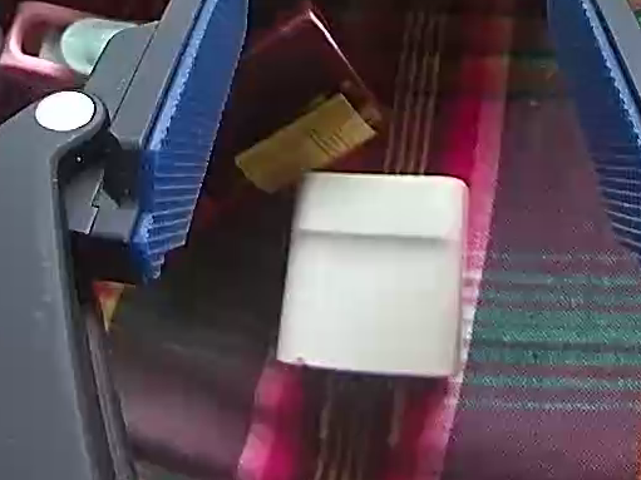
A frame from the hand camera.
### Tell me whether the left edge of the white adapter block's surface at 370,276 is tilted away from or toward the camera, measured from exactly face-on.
away

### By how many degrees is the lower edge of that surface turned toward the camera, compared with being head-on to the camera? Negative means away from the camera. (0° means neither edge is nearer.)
5

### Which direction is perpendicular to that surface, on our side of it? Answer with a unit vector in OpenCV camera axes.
[-0.25, -0.13, -0.96]

